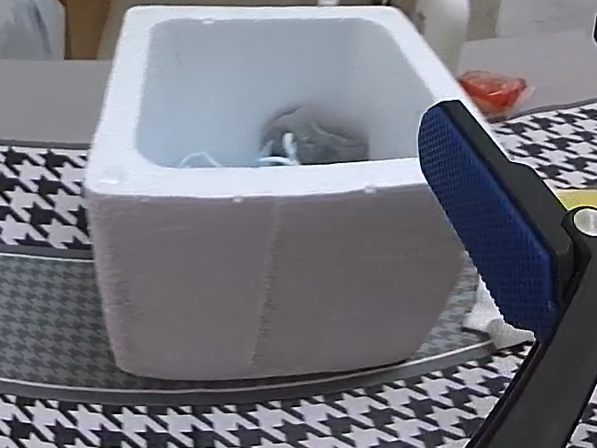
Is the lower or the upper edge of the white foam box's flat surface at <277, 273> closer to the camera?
upper

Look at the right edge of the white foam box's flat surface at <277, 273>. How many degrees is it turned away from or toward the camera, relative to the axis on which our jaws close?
1° away

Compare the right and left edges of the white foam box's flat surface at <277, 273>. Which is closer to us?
left

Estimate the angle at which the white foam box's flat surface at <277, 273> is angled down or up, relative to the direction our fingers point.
3° down

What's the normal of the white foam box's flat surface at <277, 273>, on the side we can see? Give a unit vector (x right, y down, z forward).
[0.19, 0.73, -0.66]

